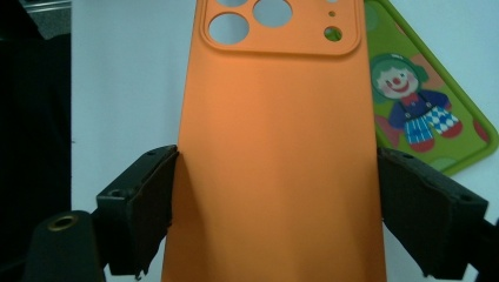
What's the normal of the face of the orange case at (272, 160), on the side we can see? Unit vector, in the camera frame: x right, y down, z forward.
[-0.01, -0.23, -0.97]
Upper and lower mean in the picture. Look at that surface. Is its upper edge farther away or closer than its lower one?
Farther away.
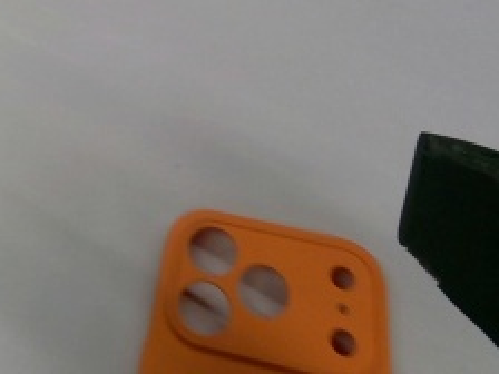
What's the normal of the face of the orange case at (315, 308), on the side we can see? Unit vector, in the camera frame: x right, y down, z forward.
[0.23, -0.41, -0.88]
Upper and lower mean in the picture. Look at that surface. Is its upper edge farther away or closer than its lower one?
Farther away.
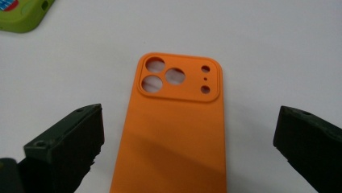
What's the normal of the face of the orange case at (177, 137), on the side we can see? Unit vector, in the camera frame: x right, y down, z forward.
[0.03, -0.42, -0.91]
